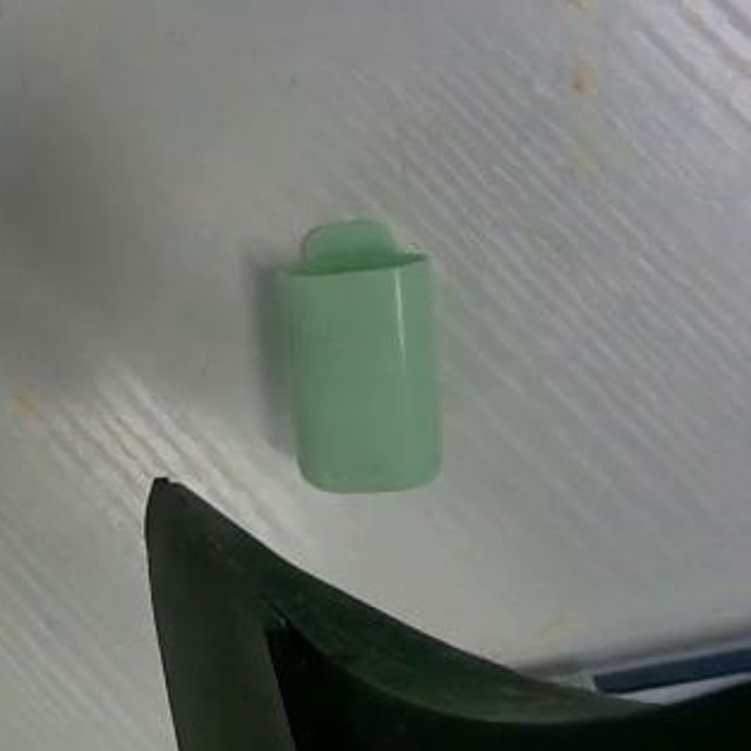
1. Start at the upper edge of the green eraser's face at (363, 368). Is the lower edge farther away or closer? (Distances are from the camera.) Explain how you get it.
Normal (right, down, forward): (0.04, 0.30, -0.95)
Result: farther away
